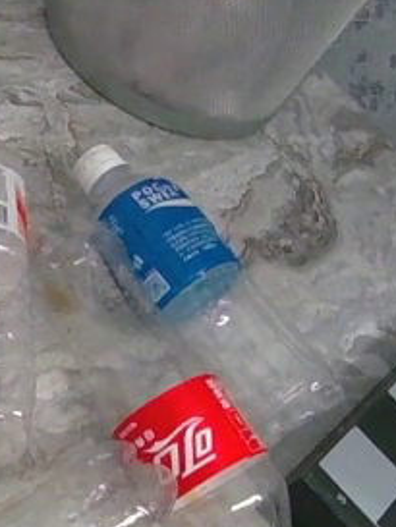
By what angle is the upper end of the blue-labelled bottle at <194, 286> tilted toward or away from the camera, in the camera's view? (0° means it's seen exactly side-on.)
Away from the camera by 17 degrees.
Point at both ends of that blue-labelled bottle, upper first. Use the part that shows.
<83, 155> and <310, 423>
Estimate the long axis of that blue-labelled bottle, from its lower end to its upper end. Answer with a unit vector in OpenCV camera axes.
(-0.62, -0.73, 0.30)
